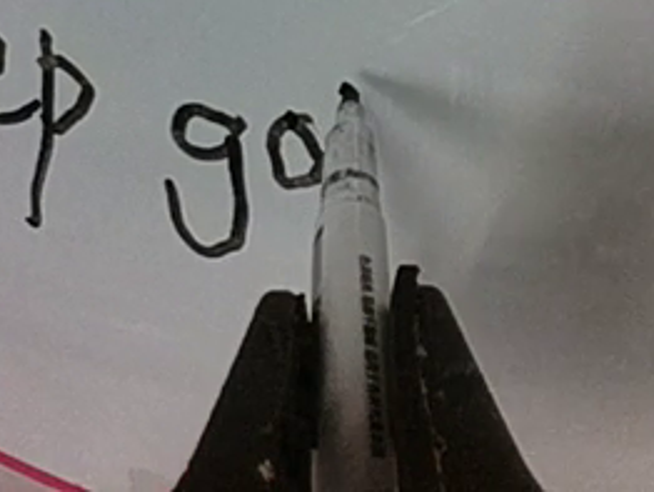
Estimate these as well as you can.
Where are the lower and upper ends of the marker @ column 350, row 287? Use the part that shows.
column 353, row 491 and column 347, row 83
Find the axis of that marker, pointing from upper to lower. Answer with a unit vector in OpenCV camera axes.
(-0.02, 0.60, -0.80)
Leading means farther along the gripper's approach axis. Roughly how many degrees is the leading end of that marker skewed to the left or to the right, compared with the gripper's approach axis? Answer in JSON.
{"direction": "none", "degrees": 0}
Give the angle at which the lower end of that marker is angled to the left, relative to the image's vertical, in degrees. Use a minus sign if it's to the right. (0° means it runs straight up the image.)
-1
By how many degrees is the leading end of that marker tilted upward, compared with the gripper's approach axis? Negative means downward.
-13
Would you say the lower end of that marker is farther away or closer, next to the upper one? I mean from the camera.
closer
